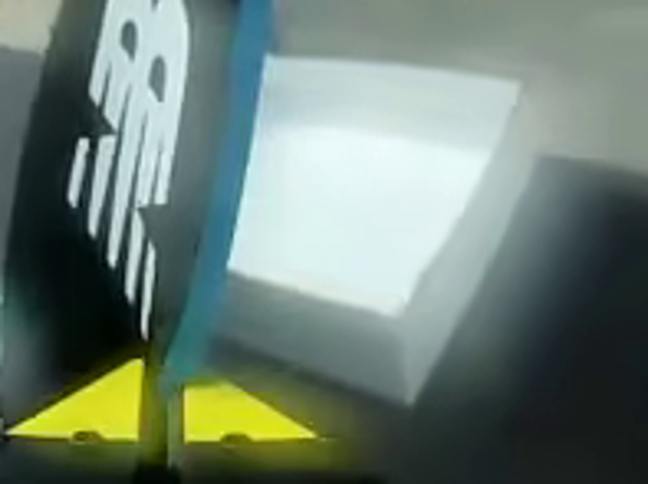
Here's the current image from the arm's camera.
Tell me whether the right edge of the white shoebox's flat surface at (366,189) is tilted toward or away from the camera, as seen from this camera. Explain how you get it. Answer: Normal (right, down, forward): x=-0.23, y=-0.71, z=-0.66
Result: Toward.
